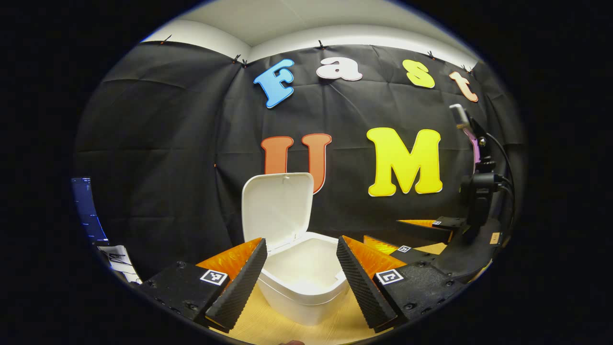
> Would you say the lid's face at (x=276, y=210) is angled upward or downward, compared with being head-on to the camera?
downward
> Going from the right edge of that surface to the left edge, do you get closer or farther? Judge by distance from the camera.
closer
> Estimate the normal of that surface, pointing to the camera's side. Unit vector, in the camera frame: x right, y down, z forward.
[0.81, 0.16, -0.57]
